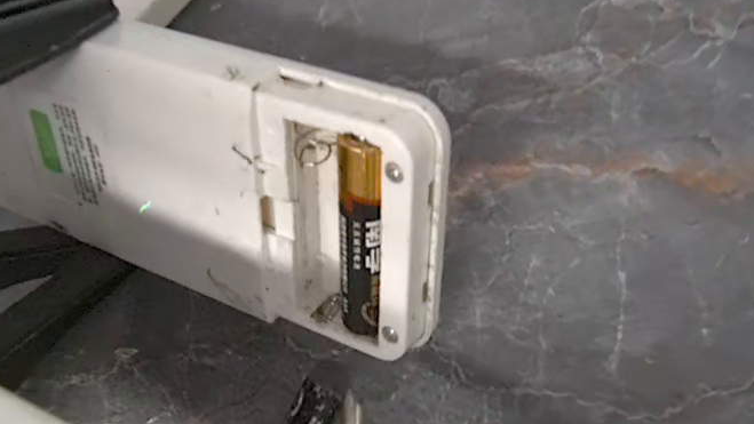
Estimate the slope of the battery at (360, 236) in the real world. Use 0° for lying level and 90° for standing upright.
57°
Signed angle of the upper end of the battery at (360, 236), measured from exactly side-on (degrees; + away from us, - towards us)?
-37
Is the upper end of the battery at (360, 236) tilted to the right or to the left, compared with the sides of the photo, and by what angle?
0°
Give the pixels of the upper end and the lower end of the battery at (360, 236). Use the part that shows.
(360, 135) and (360, 336)
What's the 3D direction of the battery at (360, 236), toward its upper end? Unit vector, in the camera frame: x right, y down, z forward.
(0.01, -0.82, -0.57)
